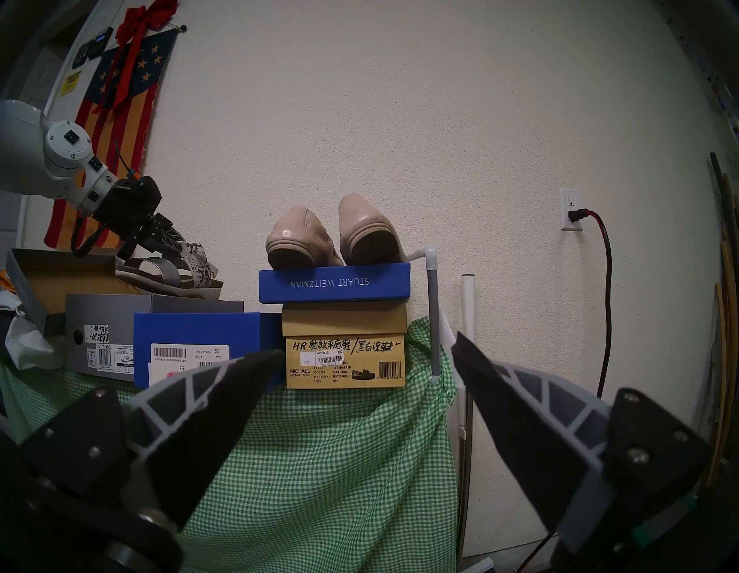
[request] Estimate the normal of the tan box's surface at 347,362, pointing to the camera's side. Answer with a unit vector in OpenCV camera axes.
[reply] [-0.01, -0.05, -1.00]
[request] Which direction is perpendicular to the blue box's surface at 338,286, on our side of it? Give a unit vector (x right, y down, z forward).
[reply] [-0.11, 0.06, -0.99]
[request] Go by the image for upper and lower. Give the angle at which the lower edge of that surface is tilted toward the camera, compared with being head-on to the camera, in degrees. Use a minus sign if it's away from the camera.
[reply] -4
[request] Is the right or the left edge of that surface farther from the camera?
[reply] The left edge.
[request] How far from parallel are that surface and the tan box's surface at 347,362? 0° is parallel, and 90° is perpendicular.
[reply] 9°.
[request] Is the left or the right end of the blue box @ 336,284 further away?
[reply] The left end.
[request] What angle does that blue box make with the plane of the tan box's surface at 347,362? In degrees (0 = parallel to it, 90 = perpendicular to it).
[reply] 6°.
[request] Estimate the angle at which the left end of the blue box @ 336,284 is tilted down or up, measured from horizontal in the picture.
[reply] Down by 2°.
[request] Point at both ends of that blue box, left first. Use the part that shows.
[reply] 258,287 and 410,282
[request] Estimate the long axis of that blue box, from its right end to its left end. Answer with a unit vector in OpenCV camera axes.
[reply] [-0.99, 0.03, 0.11]
